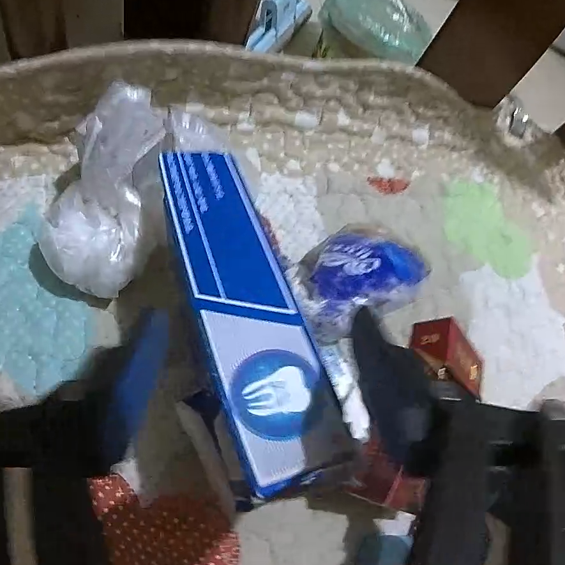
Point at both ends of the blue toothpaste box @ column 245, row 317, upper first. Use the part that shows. column 188, row 144 and column 307, row 485
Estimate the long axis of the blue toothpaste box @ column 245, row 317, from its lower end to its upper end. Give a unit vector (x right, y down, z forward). (-0.35, -0.84, 0.43)
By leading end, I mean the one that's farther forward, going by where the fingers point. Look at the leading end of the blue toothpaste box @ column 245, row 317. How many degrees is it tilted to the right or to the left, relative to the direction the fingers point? Left by 22°.
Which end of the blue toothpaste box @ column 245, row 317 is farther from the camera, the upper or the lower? Upper.
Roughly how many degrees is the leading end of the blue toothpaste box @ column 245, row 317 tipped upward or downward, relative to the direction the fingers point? Up by 36°.
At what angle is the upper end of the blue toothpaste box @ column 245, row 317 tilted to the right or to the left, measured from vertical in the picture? Left by 19°.
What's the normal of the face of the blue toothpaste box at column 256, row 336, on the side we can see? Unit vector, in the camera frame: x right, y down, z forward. (0.27, -0.52, -0.81)
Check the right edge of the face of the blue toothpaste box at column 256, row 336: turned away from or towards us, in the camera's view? Away.
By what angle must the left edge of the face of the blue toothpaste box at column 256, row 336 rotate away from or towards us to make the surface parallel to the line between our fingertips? Turn it away from us by 12°.
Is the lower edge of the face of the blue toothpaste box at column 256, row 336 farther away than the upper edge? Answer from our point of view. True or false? False.
